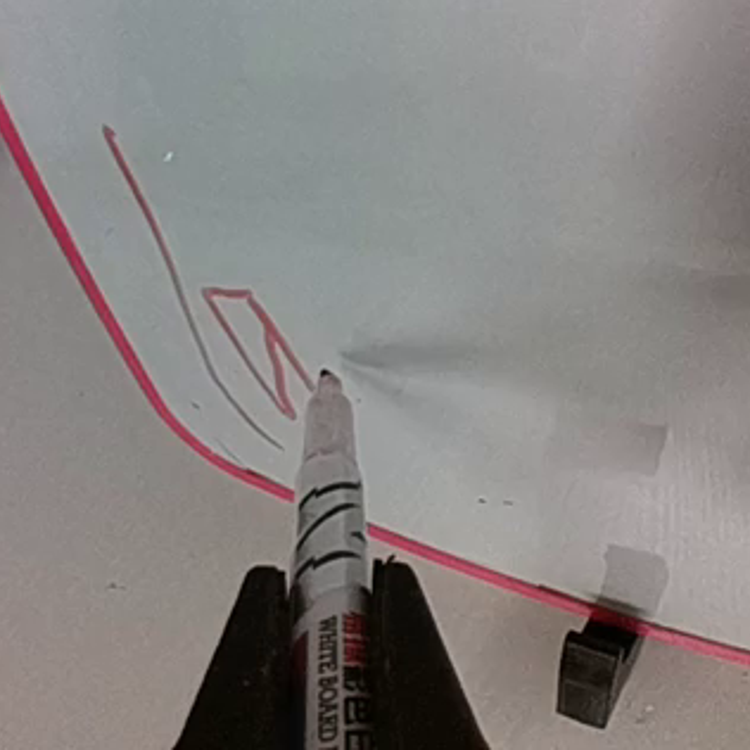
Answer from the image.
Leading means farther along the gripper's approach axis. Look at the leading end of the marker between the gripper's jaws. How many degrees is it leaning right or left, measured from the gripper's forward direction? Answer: Left by 1 deg.
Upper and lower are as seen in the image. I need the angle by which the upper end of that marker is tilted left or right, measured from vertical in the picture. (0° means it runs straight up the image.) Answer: Left by 1 deg.
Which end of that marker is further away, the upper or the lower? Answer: The upper end.
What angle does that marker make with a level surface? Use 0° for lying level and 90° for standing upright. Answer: 41 deg.
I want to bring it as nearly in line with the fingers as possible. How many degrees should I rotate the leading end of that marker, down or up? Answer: Turn it up by 14 deg.
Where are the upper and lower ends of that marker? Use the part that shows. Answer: (326, 371) and (334, 749)
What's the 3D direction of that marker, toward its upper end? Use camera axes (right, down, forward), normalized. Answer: [-0.06, -0.45, 0.89]
